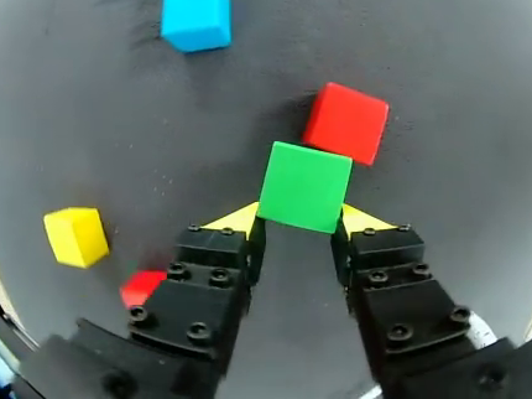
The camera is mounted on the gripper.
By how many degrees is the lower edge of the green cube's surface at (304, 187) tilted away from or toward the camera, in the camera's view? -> 6 degrees away from the camera
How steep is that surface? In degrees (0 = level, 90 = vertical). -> 8 degrees
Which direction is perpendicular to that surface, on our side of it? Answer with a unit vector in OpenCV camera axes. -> (-0.14, 0.16, -0.98)
